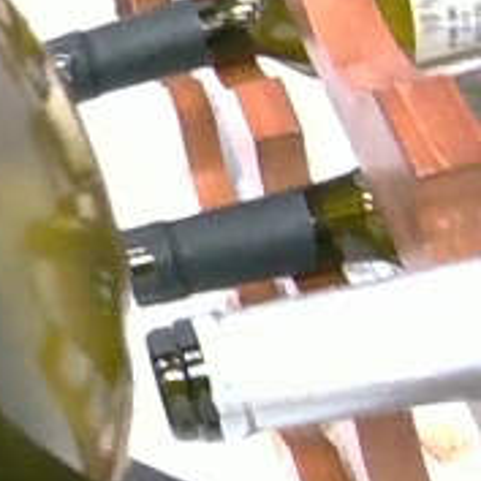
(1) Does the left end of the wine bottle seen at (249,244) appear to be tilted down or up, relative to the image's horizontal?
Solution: down
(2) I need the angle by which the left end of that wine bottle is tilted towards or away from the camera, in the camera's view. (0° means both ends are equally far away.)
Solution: 5° towards the camera
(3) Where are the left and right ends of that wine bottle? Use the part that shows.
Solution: (127,269) and (385,216)
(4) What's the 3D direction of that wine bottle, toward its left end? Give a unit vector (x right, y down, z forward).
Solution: [-0.97, 0.23, -0.08]
